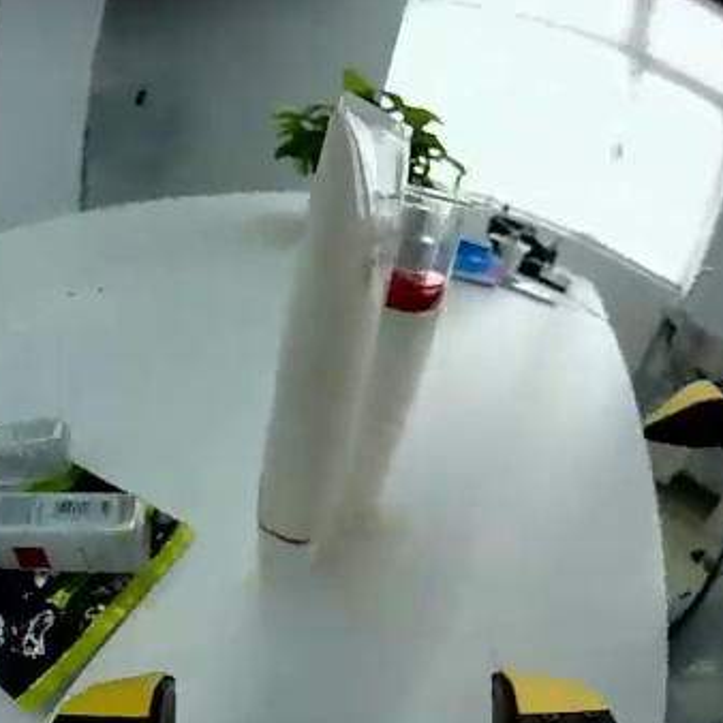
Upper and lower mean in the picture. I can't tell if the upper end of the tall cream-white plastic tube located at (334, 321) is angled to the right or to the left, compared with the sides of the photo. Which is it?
To the right
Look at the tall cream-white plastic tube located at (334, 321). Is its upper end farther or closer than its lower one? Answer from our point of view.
Closer
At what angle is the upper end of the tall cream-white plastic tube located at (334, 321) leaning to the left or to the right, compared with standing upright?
1 degree to the left
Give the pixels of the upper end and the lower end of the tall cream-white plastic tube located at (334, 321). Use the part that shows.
(377, 101) and (293, 546)
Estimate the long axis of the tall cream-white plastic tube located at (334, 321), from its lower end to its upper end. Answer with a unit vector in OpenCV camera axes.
[0.20, -0.88, -0.43]
